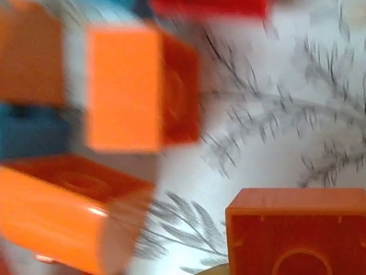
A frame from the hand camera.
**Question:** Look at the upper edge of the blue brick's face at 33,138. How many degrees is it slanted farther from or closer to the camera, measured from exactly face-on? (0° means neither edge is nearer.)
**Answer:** 5 degrees closer to the camera

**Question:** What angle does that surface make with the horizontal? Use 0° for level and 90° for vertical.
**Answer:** 86 degrees

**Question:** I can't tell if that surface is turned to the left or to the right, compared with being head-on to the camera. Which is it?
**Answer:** to the right

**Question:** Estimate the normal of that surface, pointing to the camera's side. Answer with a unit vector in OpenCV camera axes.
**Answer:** (0.91, 0.06, -0.41)

